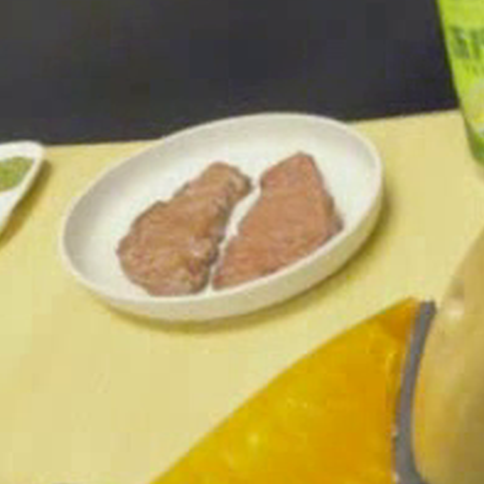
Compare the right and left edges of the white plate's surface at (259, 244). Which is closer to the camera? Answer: right
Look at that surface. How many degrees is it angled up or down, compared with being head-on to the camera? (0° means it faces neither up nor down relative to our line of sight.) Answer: 53 degrees up
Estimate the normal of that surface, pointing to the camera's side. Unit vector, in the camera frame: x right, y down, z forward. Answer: x=-0.31, y=-0.76, z=-0.57
